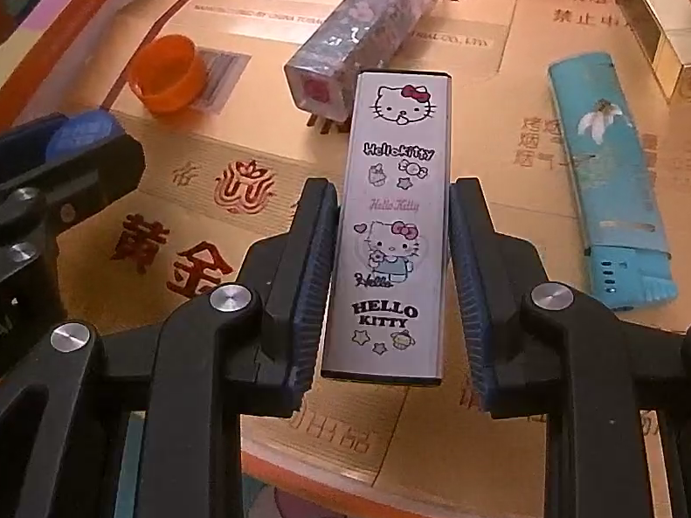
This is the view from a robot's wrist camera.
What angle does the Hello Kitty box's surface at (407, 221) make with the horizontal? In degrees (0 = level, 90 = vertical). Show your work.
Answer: Normal (right, down, forward): x=-0.13, y=-0.27, z=-0.95
Up: x=-0.22, y=-0.39, z=-0.89
Result: 9 deg.
